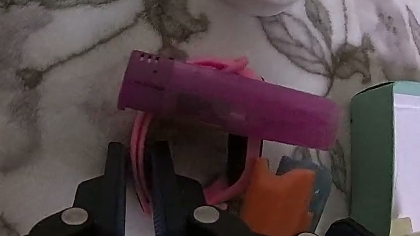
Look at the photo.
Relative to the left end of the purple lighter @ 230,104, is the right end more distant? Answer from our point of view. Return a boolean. true
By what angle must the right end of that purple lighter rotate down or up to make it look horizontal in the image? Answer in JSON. {"turn": "up", "degrees": 13}
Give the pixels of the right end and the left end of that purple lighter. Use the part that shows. 337,128 and 123,78
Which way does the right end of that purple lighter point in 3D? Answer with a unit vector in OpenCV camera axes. x=0.95, y=0.22, z=0.23
